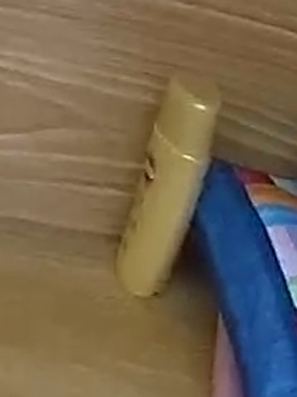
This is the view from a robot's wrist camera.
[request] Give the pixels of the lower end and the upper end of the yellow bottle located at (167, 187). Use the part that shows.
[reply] (133, 294) and (195, 78)
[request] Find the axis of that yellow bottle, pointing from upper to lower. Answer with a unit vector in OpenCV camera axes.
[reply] [-0.27, 0.87, 0.40]
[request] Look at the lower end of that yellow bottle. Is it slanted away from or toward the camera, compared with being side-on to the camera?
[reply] away from the camera
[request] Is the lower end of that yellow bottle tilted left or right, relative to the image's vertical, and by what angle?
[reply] left by 16 deg
